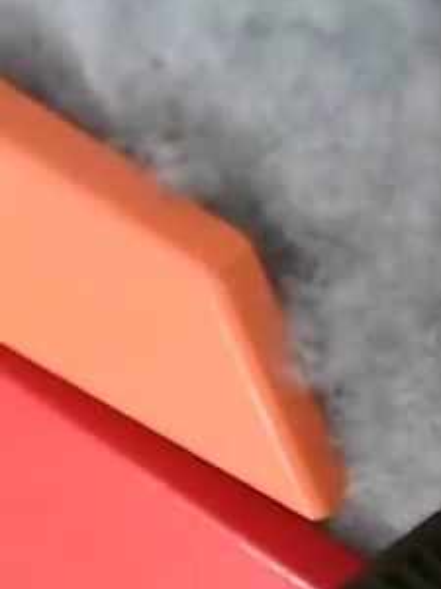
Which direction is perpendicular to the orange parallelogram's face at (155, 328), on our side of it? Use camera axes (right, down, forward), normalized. [-0.47, 0.50, -0.73]
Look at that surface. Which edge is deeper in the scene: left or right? Left.
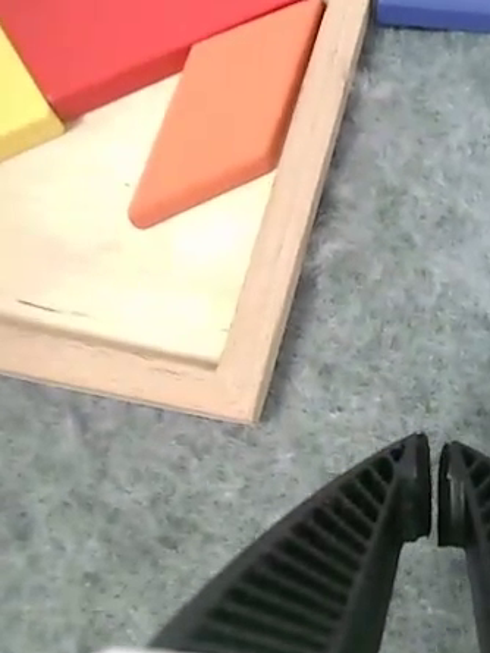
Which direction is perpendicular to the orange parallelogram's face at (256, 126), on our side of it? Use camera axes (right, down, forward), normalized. [-0.23, -0.22, -0.95]
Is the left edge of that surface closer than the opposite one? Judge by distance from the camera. No.
